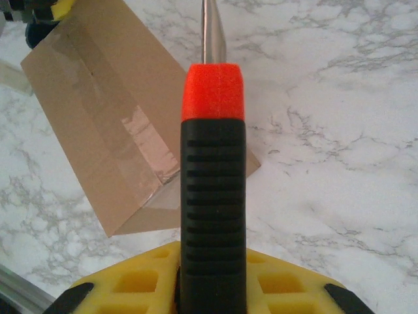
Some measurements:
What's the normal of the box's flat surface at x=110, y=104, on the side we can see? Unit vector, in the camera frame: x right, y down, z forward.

x=-0.37, y=-0.17, z=-0.92

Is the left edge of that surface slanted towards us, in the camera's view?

no

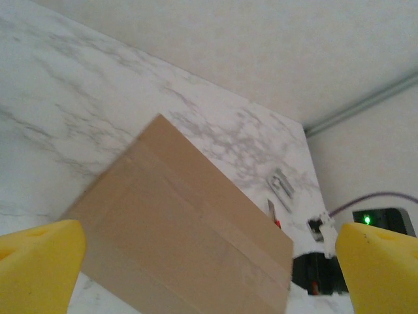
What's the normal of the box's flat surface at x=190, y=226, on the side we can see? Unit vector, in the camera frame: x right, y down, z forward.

x=0.59, y=-0.36, z=-0.72

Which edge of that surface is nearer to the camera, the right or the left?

the left edge

